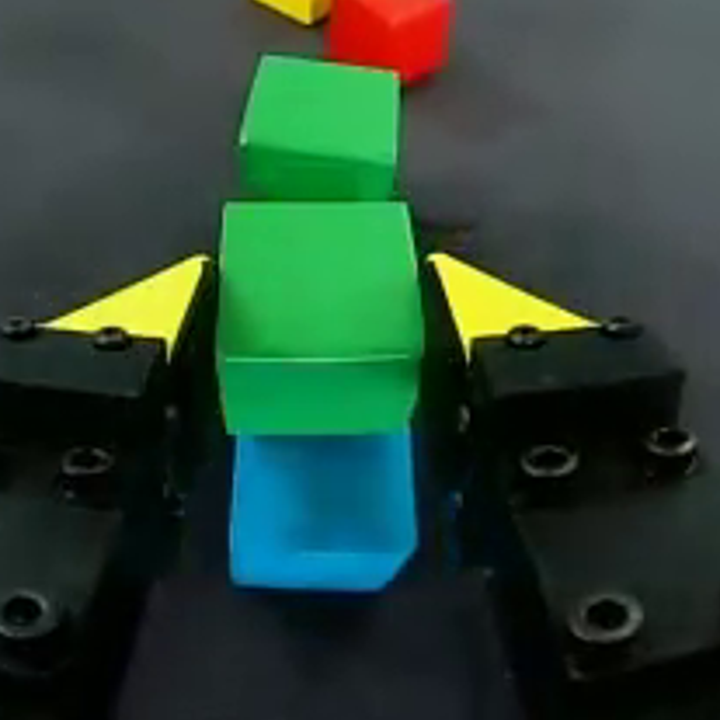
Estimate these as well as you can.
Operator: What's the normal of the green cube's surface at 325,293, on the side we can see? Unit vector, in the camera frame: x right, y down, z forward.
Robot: [0.05, -0.58, -0.81]
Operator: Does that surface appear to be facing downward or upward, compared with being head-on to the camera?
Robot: Up.
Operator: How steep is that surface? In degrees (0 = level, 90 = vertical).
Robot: 5°.
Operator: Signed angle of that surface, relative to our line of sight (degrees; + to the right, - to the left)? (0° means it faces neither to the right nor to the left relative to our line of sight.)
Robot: 2
